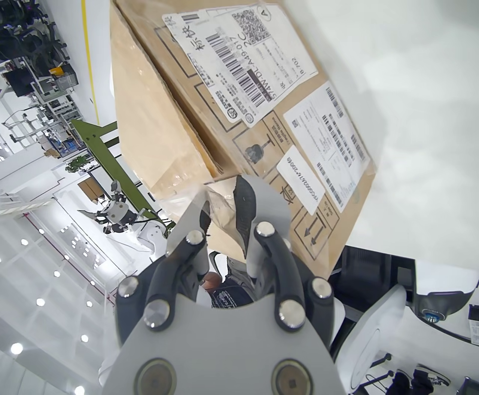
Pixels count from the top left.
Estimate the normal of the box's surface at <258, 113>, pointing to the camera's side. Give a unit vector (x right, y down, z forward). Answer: [0.49, -0.06, -0.87]
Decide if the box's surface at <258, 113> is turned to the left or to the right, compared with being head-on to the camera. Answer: To the right.
